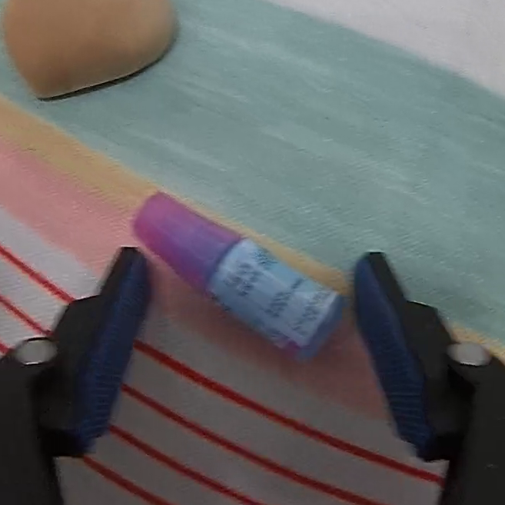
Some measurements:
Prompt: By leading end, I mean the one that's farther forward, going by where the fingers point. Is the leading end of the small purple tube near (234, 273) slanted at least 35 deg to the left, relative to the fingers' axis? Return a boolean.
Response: True

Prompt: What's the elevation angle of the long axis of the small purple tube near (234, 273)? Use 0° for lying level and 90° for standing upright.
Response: 11 deg.

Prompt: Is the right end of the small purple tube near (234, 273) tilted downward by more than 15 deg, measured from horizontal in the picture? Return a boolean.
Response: True

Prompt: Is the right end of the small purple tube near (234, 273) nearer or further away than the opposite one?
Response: Nearer.

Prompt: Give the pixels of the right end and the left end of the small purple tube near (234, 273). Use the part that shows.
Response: (328, 336) and (141, 207)

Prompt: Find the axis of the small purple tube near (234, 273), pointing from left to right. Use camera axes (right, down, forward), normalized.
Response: (0.78, 0.52, -0.34)

